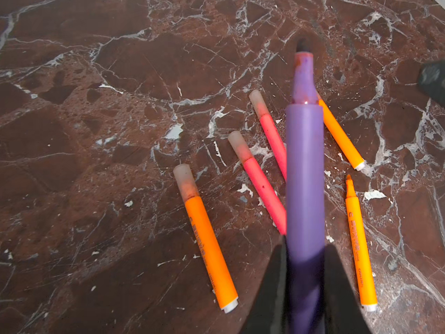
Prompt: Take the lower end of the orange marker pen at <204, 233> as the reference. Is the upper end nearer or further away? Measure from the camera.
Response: further away

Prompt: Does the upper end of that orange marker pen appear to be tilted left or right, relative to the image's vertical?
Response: left

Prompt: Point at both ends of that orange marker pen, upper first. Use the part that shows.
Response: <178, 165> and <232, 310>

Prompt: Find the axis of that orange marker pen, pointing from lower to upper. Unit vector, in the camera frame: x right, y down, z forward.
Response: (-0.39, -0.86, 0.33)

